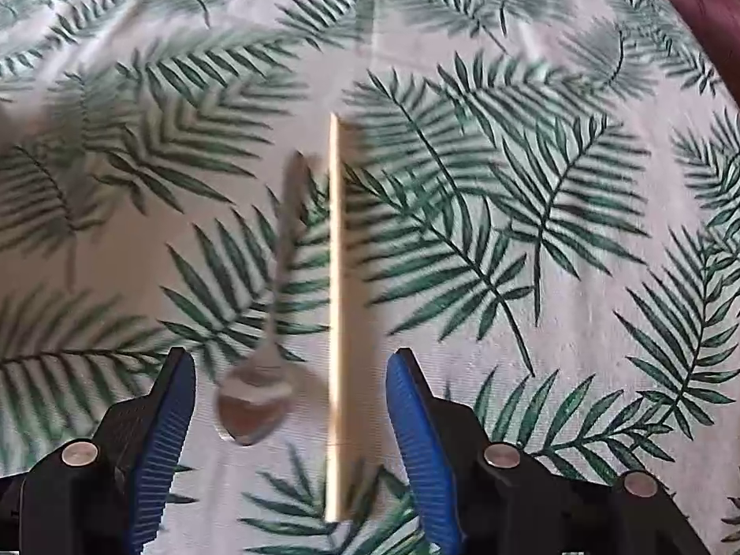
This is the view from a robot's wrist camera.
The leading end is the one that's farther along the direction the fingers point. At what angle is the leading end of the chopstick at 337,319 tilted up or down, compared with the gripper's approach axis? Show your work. Ends: upper 334,113; lower 333,523
Axis, lower to upper (right, down, forward): x=-0.04, y=-0.89, z=0.45
Fingers: x=-0.16, y=-0.33, z=0.93
Result: up by 44°
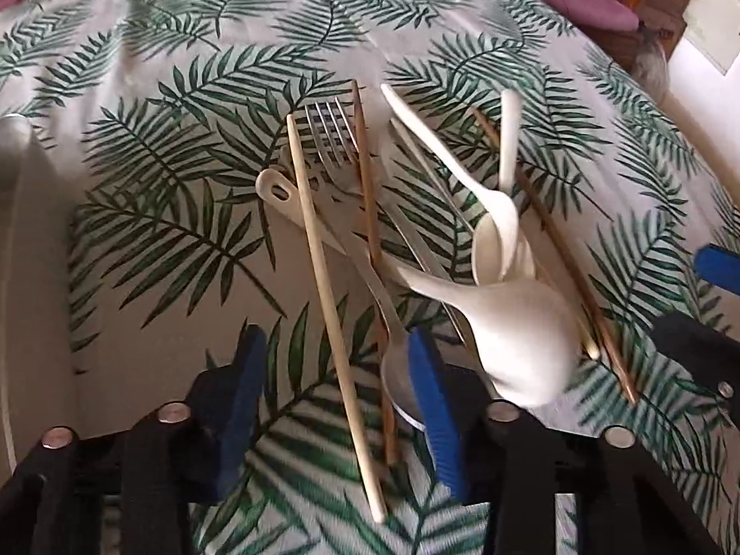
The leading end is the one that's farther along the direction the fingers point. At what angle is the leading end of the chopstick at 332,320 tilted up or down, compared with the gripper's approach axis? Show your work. Ends: upper 288,114; lower 380,523
Axis, lower to upper (right, down, forward): x=-0.25, y=-0.90, z=0.36
Fingers: x=-0.08, y=-0.37, z=0.93
Result: up by 46°
